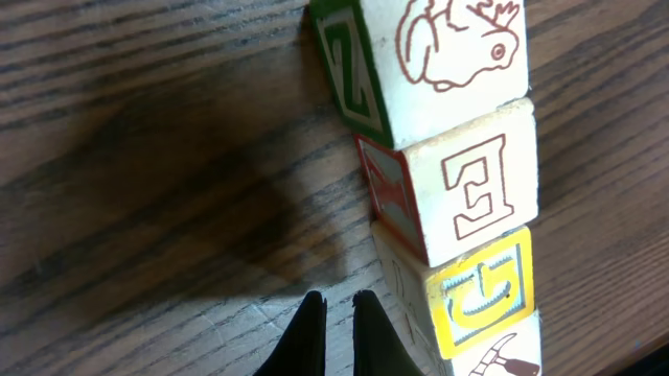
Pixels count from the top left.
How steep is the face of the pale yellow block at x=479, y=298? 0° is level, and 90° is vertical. 2°
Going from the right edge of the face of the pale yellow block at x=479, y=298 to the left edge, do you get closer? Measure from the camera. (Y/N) Y
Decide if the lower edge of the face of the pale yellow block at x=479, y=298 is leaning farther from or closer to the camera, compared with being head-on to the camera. farther
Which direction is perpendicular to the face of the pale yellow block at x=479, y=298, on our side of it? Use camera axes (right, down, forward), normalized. x=0.27, y=0.34, z=-0.90
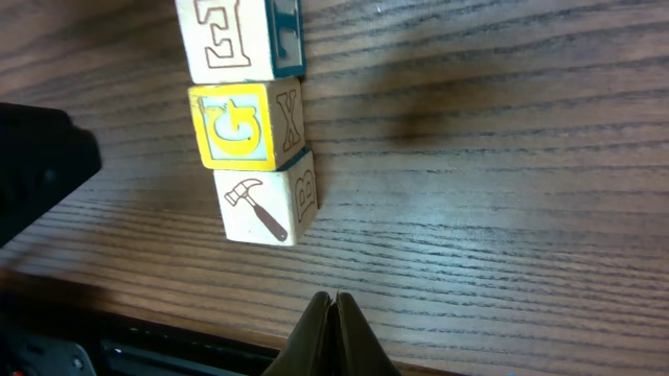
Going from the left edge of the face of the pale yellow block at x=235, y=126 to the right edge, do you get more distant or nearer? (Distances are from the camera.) nearer
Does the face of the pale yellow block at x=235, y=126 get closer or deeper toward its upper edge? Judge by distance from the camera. closer
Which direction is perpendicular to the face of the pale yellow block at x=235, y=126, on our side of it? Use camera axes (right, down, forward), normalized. x=-0.27, y=0.41, z=-0.87
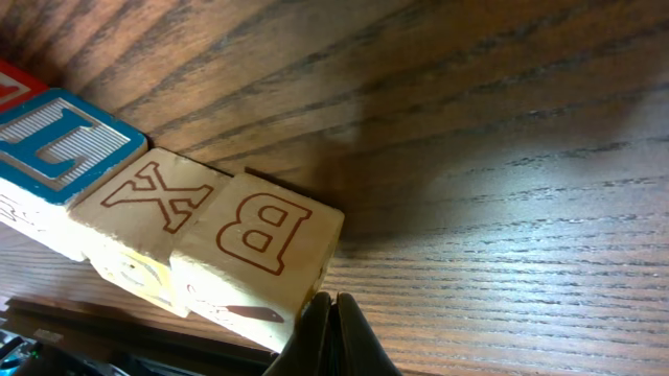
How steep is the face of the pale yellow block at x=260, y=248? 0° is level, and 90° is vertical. 86°
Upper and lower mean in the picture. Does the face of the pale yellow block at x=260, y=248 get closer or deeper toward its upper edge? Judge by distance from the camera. deeper
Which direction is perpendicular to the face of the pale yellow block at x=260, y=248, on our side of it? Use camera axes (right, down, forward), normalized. x=0.15, y=-0.63, z=-0.76
